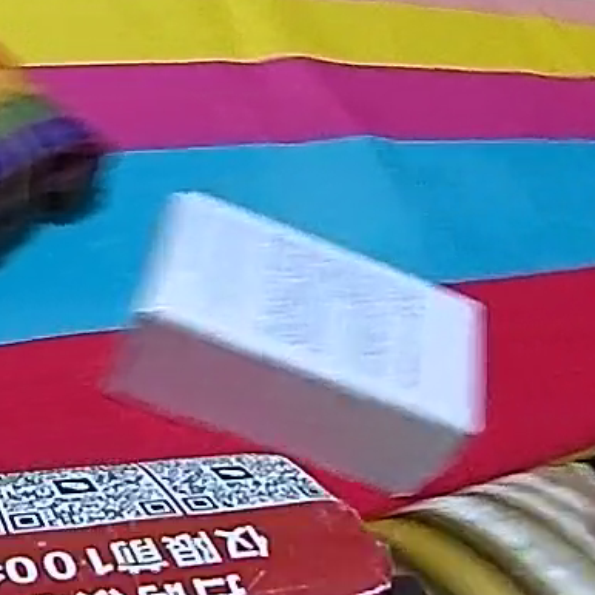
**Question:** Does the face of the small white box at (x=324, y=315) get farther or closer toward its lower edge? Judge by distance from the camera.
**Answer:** closer

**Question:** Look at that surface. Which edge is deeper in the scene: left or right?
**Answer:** the right edge

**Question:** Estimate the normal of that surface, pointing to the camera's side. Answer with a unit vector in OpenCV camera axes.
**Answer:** (0.37, -0.60, -0.71)

